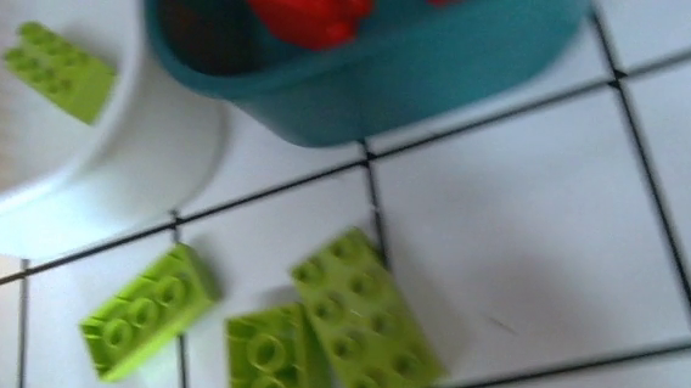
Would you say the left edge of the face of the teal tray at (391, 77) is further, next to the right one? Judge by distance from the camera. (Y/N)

N

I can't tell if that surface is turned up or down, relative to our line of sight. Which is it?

down

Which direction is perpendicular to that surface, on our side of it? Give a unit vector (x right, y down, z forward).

[0.17, 0.95, -0.28]

